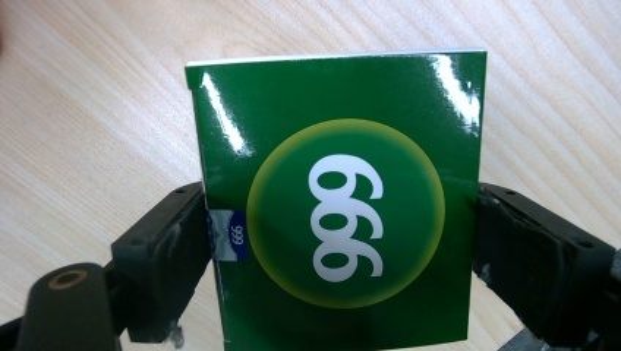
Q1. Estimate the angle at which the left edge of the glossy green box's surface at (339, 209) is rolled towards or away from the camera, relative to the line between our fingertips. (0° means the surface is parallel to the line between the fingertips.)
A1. Towards the camera by 1 degree

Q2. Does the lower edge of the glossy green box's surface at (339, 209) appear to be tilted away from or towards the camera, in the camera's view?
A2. Away from the camera

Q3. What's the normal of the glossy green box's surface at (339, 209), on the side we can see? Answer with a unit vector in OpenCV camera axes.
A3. [0.03, 0.22, -0.98]

